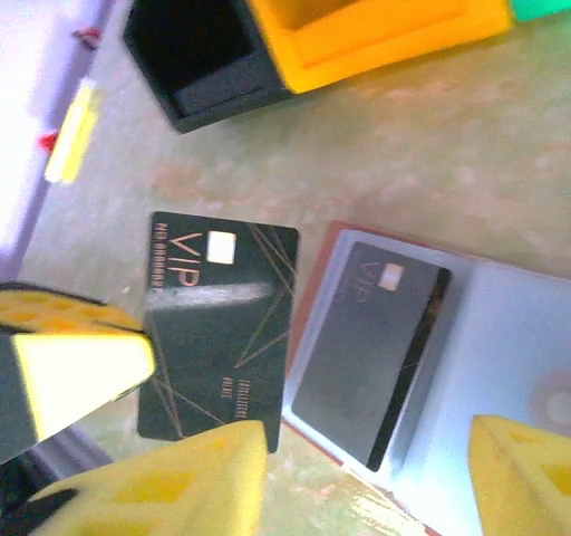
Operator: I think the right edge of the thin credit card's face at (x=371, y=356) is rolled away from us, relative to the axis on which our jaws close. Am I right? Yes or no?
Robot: No
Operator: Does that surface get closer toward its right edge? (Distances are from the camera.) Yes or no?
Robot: Yes
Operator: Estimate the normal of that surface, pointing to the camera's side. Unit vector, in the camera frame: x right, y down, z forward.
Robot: [-0.71, -0.24, -0.66]
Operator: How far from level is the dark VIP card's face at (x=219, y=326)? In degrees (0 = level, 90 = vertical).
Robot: 44 degrees
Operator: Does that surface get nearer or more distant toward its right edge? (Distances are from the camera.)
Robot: Nearer
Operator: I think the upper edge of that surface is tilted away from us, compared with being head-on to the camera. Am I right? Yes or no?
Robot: No
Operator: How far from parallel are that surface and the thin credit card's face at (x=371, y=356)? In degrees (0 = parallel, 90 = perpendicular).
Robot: 45 degrees
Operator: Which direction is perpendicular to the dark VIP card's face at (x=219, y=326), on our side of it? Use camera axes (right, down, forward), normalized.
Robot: [-0.13, 0.12, -0.98]
